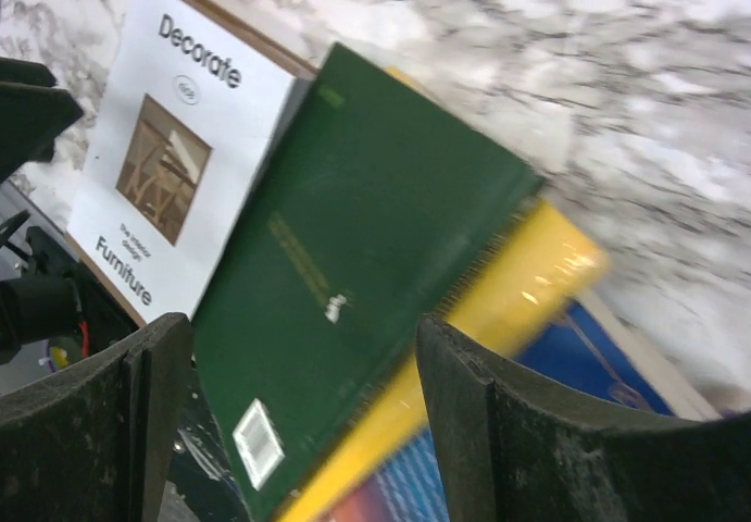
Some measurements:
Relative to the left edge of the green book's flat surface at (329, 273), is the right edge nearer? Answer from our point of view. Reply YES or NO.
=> YES
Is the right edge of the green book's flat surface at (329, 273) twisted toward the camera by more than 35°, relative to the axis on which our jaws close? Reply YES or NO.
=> YES
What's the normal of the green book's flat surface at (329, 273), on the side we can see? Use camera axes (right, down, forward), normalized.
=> (-0.65, -0.14, -0.75)
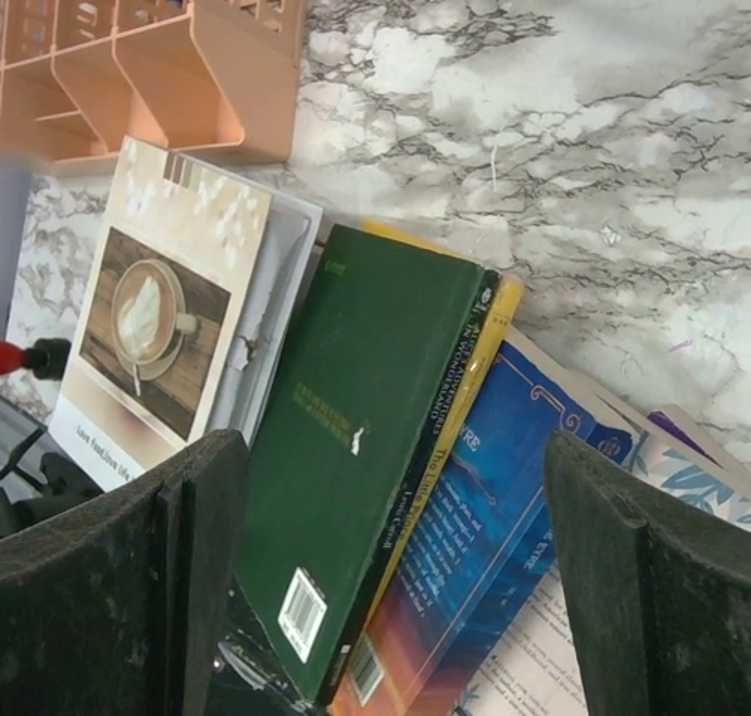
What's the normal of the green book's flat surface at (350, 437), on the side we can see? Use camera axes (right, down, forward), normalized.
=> (-0.80, -0.24, -0.55)
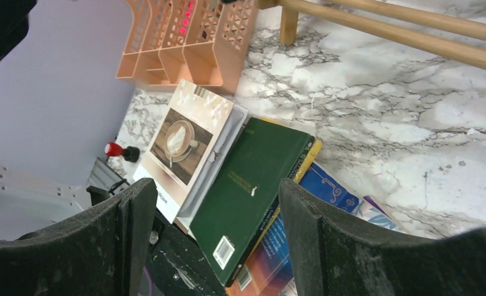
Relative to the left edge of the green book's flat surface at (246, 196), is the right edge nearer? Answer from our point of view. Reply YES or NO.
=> YES
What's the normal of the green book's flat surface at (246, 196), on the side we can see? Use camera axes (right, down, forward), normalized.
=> (-0.73, -0.43, -0.53)
